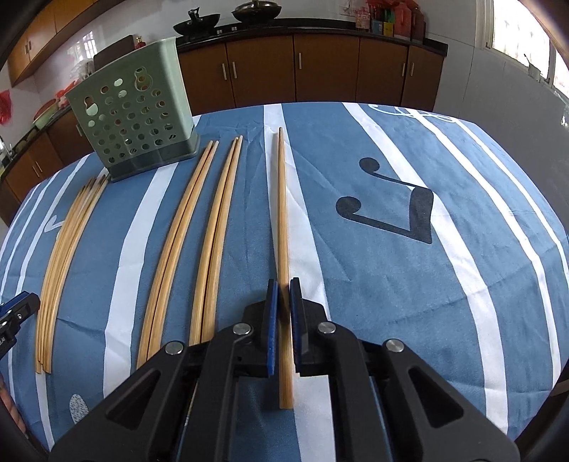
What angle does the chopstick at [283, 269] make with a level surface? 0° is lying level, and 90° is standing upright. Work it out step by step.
Ends: lower [286, 408]; upper [281, 127]
Axis, upper to lower (right, down, forward): [0.02, 0.79, -0.61]
Up: [-0.04, -0.60, -0.80]
Result: 0°

